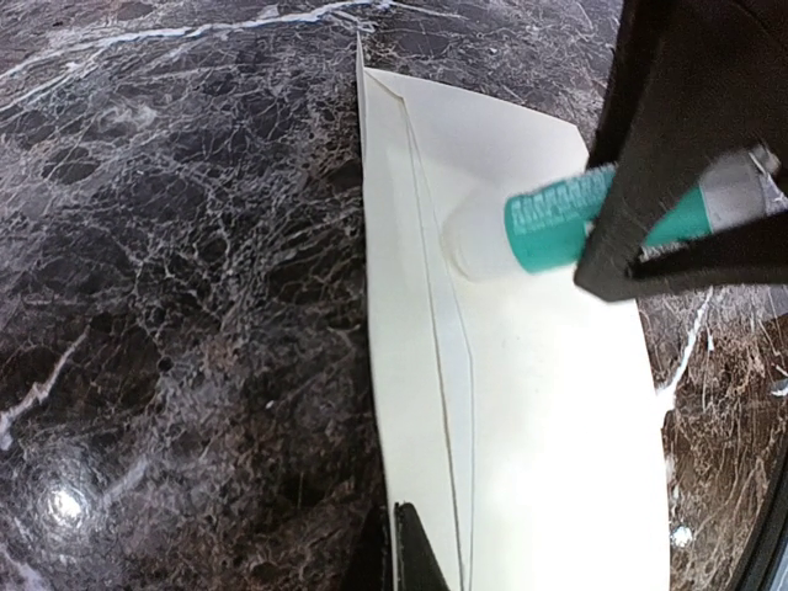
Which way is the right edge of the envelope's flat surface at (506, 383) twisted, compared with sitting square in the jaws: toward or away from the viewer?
away from the viewer
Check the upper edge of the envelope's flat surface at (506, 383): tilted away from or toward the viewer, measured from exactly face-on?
away from the viewer
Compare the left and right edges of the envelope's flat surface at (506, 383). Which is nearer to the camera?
the left edge
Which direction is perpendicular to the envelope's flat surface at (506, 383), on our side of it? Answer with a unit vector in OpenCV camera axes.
[0.32, -0.33, -0.89]
